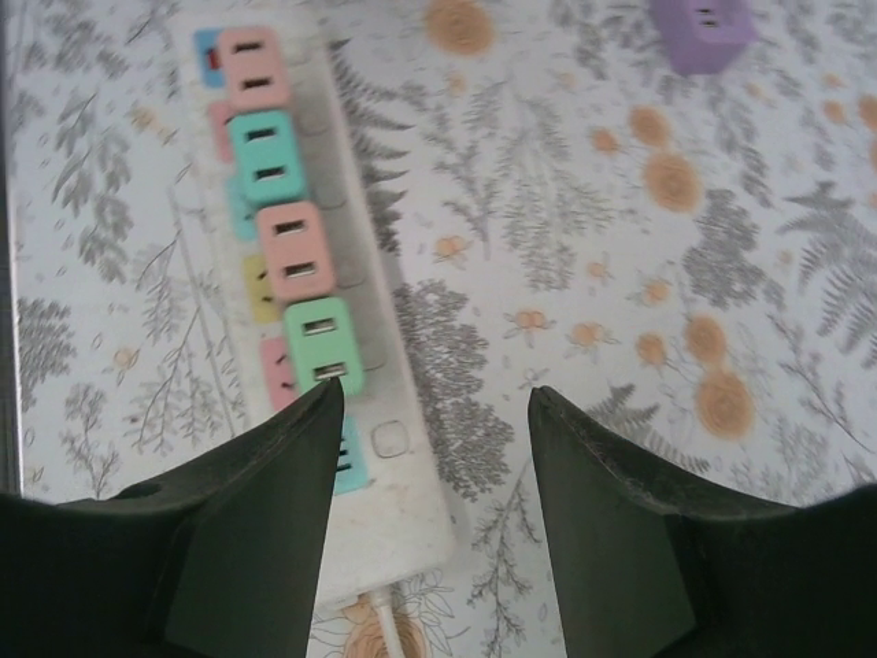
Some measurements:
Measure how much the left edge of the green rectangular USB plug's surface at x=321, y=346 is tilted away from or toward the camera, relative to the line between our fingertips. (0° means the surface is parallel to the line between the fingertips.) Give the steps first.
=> Normal (right, down, forward): [0.24, -0.22, -0.94]
Line between the fingertips: [1.00, 0.00, -0.01]
Result: toward by 15°
